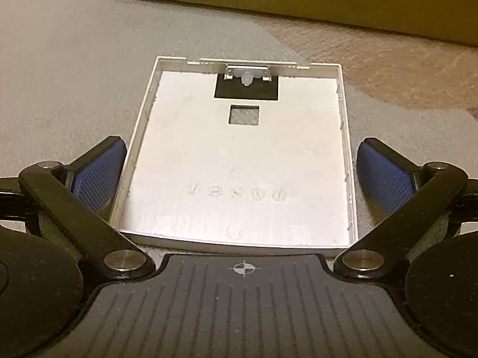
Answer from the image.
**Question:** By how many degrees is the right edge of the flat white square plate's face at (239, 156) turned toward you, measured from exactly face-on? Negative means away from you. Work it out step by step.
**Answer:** Normal (right, down, forward): [-0.02, -0.48, -0.88]
Result: 1

